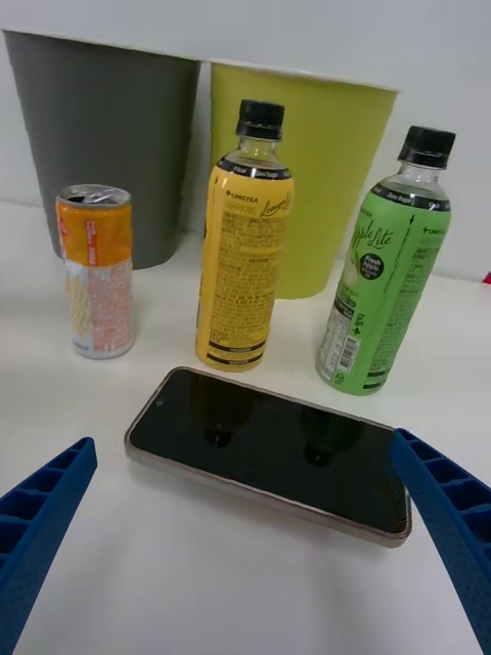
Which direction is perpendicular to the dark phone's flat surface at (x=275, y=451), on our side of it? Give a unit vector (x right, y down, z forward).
x=0.13, y=-0.83, z=-0.54
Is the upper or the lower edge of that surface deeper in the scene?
Upper.
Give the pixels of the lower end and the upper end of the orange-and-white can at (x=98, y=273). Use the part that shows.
(x=105, y=357) and (x=92, y=184)
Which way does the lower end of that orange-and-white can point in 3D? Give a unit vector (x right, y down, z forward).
x=-0.12, y=0.84, z=0.53
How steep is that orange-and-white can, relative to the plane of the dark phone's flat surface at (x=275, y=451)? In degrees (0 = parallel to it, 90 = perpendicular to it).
89°.
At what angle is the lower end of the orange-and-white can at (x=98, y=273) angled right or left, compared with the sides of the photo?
Right by 4°.
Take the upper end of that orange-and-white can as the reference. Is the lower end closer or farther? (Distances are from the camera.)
Farther.
